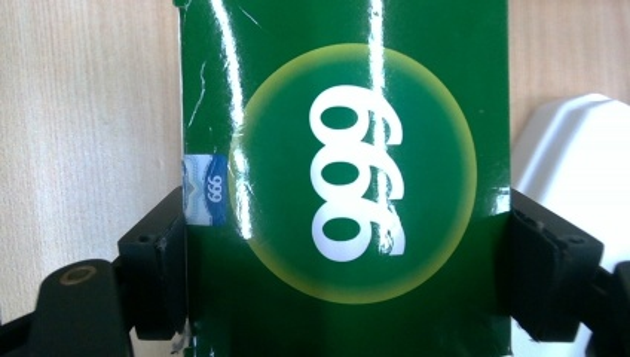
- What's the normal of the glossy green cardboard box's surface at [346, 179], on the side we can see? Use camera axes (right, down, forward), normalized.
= (0.02, 0.04, -1.00)
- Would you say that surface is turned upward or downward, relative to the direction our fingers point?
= up
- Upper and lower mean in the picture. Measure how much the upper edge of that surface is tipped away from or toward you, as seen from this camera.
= 2 degrees toward
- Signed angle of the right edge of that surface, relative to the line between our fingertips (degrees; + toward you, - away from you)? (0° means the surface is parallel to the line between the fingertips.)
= -1
